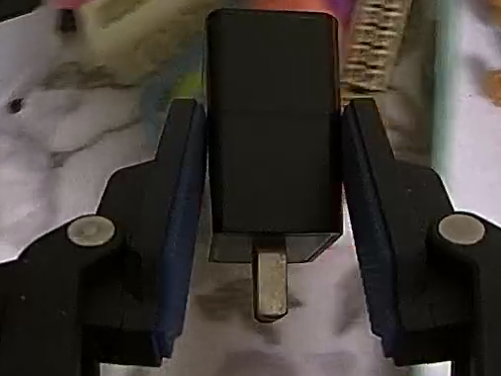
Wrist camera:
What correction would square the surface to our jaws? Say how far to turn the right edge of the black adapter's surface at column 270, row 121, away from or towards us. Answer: turn it 8 degrees towards us
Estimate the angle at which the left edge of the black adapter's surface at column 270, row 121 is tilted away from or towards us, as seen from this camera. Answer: 9 degrees towards
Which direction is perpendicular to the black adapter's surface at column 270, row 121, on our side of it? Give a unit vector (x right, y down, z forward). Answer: x=0.12, y=-0.01, z=-0.99
